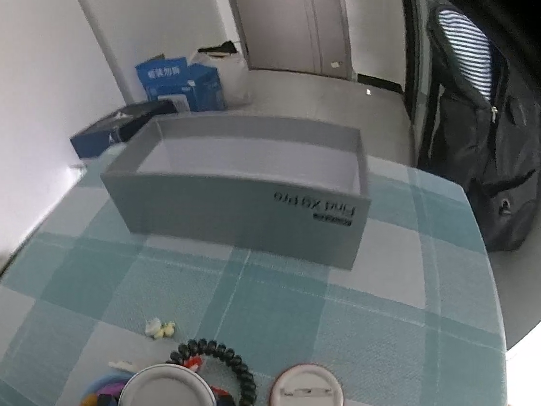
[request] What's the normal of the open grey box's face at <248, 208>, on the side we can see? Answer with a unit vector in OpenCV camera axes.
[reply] [-0.21, 0.63, -0.75]
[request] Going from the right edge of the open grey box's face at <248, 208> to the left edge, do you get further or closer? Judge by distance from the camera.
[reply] further
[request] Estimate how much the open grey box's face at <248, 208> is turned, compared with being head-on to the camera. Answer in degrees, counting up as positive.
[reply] -42
